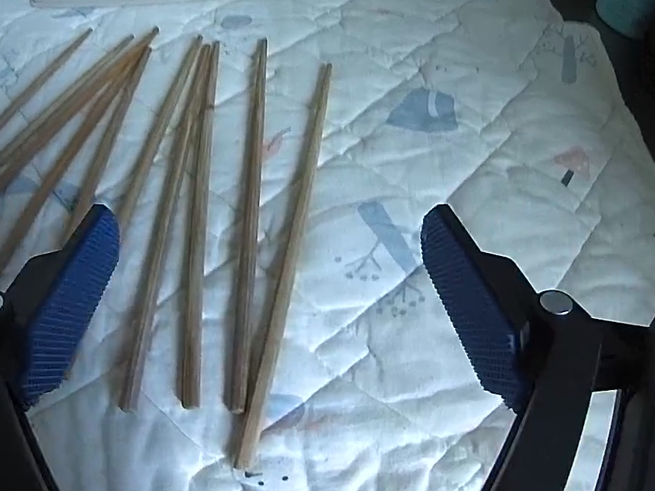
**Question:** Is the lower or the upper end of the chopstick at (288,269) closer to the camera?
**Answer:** lower

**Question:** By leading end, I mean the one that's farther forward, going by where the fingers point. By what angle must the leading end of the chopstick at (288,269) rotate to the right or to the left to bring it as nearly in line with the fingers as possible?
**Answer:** turn it left by 14 degrees

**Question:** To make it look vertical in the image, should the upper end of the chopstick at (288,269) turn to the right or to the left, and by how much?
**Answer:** turn it left by 12 degrees

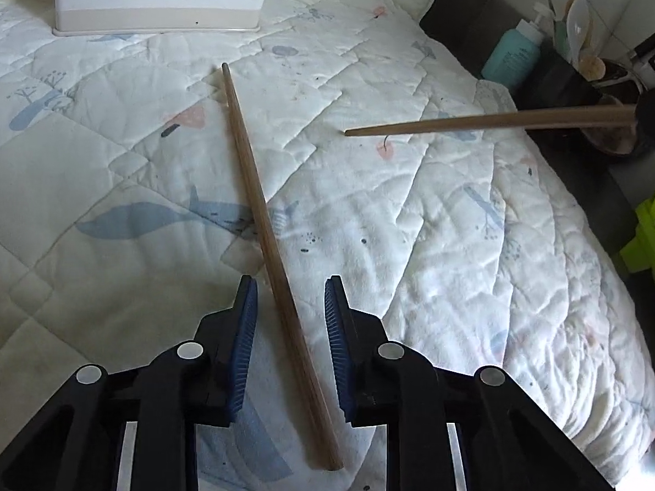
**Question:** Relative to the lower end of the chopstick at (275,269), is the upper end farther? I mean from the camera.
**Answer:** yes

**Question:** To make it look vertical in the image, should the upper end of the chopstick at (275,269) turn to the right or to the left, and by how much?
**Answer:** turn it right by 16 degrees

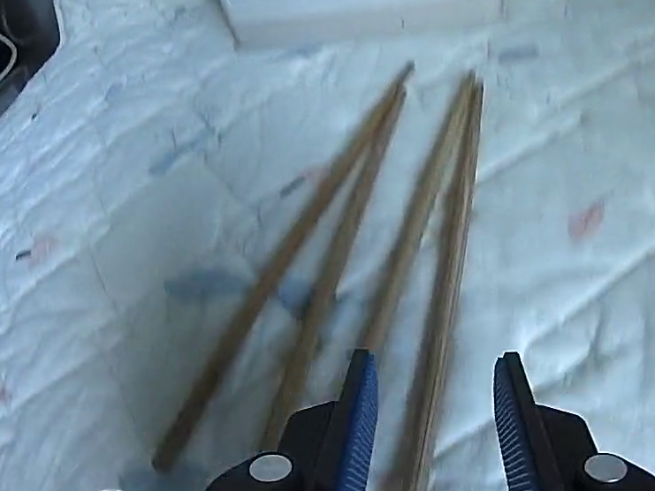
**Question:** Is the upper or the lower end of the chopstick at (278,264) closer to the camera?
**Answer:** lower

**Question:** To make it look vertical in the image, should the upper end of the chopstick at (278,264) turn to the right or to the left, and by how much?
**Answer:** turn it left by 32 degrees

